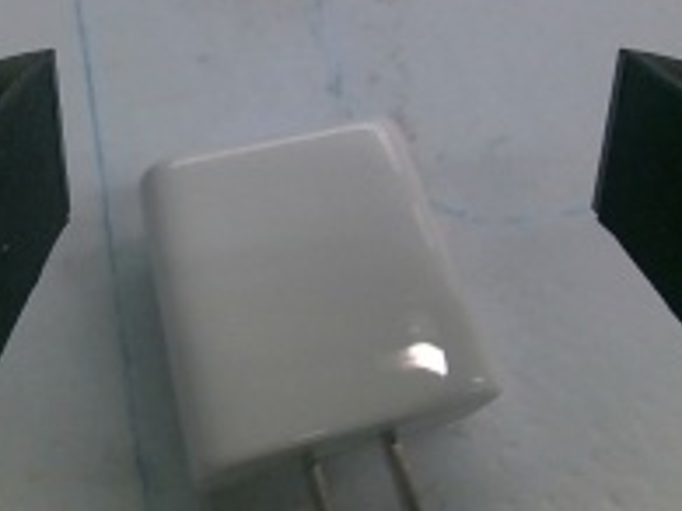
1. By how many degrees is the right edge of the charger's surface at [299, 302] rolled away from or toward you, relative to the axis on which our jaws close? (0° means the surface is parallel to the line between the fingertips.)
2° away.
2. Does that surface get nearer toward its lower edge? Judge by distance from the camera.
Yes.
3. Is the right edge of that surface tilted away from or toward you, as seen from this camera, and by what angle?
5° away.
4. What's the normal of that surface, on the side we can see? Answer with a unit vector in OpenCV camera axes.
x=0.13, y=-0.35, z=-0.93
